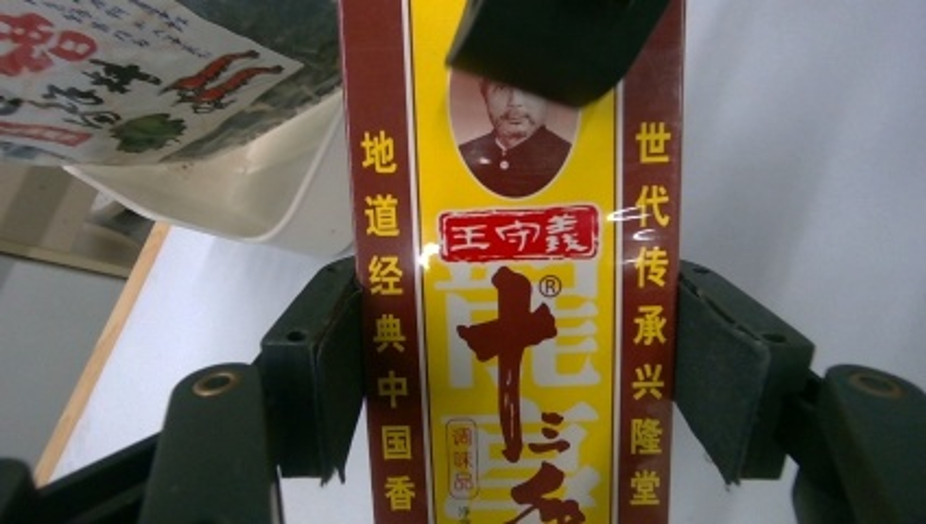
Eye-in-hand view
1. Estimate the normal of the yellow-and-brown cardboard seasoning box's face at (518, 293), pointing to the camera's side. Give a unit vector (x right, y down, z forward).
x=-0.03, y=0.16, z=-0.99
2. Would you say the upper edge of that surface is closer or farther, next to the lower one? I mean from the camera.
Closer.
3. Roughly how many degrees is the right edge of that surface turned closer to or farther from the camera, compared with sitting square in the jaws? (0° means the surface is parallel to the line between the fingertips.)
1 degree closer to the camera.
